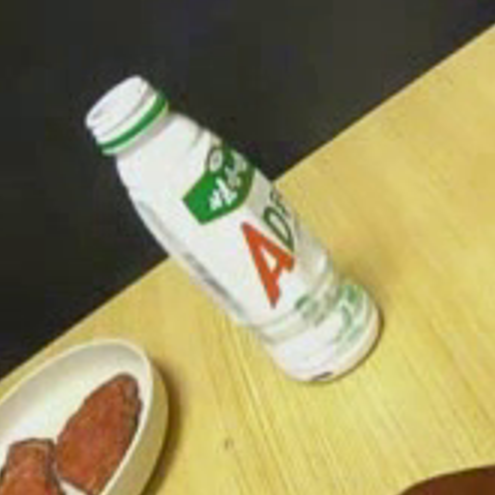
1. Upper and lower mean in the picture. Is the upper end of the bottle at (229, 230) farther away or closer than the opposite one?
Closer
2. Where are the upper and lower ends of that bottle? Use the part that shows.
(105, 92) and (357, 366)
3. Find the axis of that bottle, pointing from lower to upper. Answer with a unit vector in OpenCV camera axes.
(-0.60, -0.74, -0.31)
